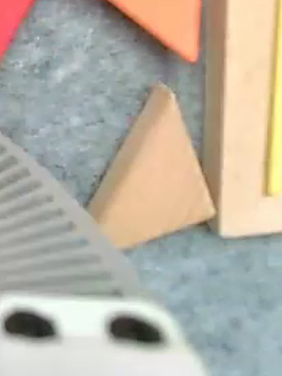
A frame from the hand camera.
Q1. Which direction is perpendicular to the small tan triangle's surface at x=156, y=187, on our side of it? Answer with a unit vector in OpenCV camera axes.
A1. x=0.40, y=0.49, z=-0.77

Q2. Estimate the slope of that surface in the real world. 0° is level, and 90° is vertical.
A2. 5 degrees

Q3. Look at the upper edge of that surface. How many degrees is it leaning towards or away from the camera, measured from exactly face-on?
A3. 33 degrees towards

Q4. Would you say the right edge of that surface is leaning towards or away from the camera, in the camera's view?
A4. away

